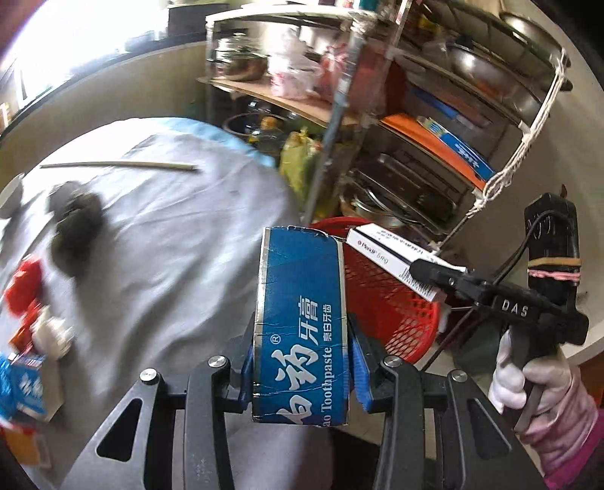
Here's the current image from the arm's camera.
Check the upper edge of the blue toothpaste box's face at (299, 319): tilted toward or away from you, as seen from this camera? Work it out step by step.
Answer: Normal (right, down, forward): (0.08, -0.52, -0.85)
Result: away
